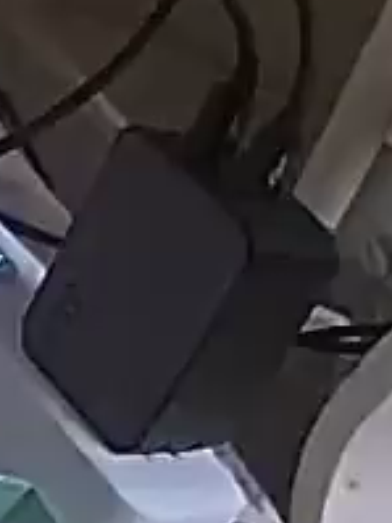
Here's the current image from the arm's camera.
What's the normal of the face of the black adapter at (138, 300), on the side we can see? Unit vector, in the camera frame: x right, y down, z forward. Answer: x=-0.57, y=0.01, z=-0.82
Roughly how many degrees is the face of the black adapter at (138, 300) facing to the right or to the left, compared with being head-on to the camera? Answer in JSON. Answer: {"direction": "left", "degrees": 37}
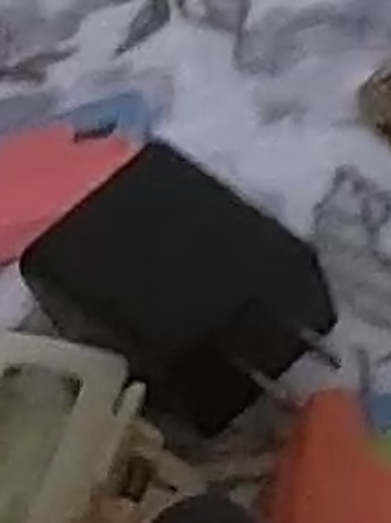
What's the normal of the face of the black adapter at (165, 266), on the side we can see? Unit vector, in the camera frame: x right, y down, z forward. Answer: x=-0.27, y=-0.62, z=-0.74
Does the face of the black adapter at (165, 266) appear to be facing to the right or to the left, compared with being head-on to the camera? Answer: Left.
